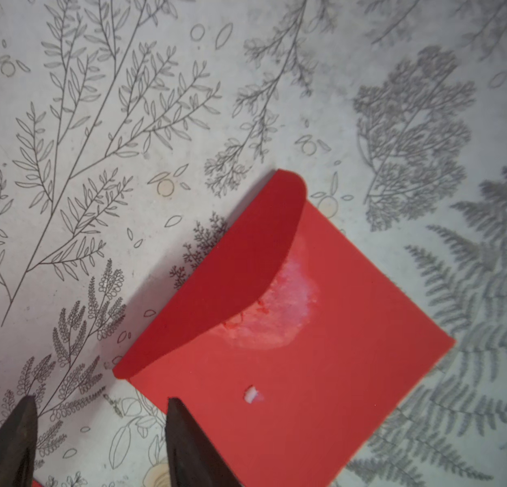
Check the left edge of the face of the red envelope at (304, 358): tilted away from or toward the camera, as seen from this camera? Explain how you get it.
Normal (right, down, forward): [0.48, 0.06, -0.88]
Result: Toward the camera
